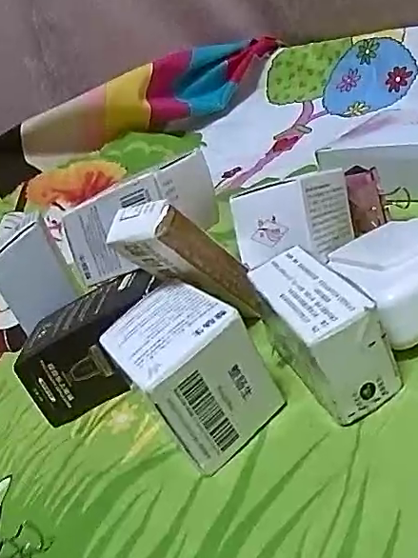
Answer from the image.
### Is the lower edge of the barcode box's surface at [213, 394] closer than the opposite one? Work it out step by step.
Normal (right, down, forward): (0.33, 0.16, -0.93)
Result: no

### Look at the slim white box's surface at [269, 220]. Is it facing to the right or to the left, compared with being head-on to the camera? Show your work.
Normal (right, down, forward): (-0.57, 0.00, -0.82)
Result: left

